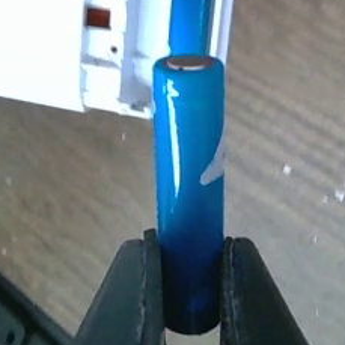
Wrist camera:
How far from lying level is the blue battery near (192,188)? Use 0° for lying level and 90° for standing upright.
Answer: 9°.
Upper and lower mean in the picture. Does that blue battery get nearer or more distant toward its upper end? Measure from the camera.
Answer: Nearer.
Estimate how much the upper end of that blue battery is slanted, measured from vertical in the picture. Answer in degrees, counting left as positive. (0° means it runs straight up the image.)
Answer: 1
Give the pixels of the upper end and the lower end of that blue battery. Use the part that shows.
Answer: (189,56) and (194,333)
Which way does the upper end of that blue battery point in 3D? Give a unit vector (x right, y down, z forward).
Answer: [-0.03, -0.91, -0.41]
